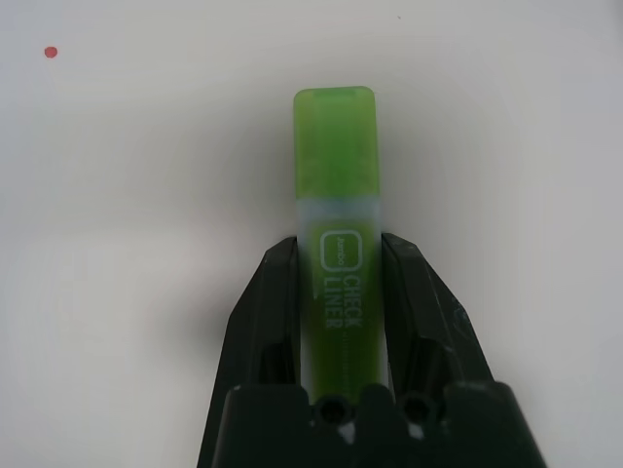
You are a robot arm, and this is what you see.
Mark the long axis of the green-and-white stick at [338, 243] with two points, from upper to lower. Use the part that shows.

[330, 87] and [345, 401]

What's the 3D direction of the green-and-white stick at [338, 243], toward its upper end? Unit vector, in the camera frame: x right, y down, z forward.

x=-0.04, y=-1.00, z=0.06

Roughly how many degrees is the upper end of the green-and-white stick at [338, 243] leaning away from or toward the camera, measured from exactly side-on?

2° away

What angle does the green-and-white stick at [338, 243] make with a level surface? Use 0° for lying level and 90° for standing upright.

2°

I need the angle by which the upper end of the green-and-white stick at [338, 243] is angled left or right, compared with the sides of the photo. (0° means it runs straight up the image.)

3° left

